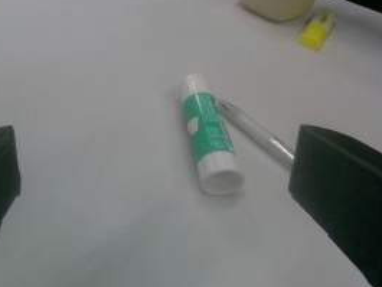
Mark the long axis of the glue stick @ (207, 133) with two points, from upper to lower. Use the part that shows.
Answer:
(189, 75) and (226, 193)
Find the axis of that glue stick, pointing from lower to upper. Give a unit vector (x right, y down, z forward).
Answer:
[-0.18, -0.74, 0.65]
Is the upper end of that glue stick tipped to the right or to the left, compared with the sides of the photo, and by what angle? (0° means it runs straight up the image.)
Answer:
Left by 18°.
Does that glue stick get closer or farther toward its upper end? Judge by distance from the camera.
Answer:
Farther.
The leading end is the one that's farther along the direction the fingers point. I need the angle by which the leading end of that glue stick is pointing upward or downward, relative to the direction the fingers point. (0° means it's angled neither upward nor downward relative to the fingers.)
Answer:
Up by 26°.
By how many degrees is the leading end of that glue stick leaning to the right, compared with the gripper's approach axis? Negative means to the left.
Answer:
-2
